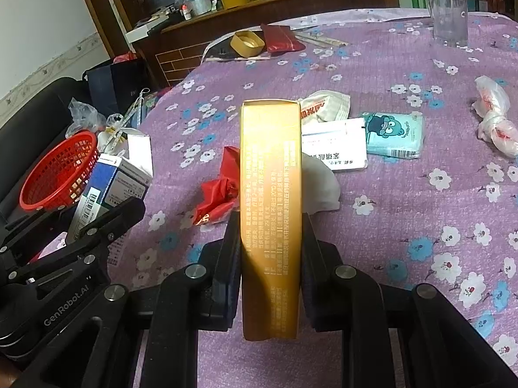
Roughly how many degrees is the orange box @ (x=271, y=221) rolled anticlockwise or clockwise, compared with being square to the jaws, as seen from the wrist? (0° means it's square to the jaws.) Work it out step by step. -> Ends: upper (x=269, y=99); lower (x=272, y=340)
Axis, lower to upper (right, down, forward): x=-0.01, y=-1.00, z=-0.02
Fingers: x=0.02, y=-0.41, z=0.91
Result: 1° anticlockwise
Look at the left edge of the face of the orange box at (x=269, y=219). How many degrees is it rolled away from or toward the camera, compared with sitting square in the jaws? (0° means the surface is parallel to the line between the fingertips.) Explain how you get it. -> Normal (right, down, forward): x=-0.09, y=0.02, z=-1.00
Line between the fingertips: x=1.00, y=0.00, z=-0.02
Result: 4° away
